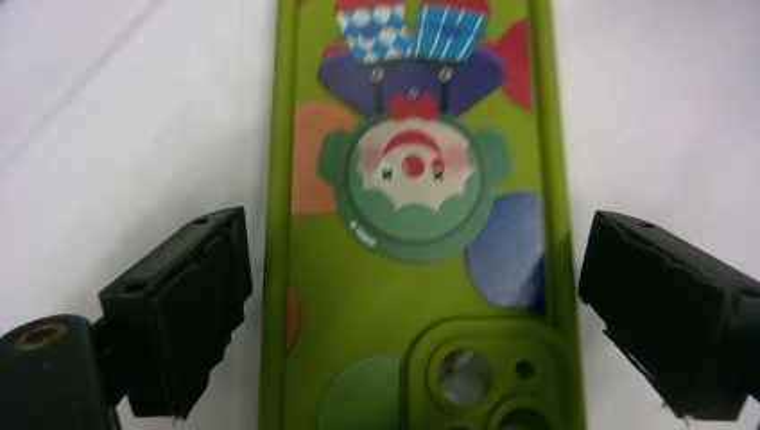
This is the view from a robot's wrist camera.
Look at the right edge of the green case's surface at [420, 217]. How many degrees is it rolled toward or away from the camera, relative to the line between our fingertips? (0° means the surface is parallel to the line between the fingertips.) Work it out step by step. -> Normal (right, down, forward): (-0.02, -0.18, -0.98)
Line between the fingertips: (1.00, 0.00, 0.00)
Result: Toward the camera by 1°
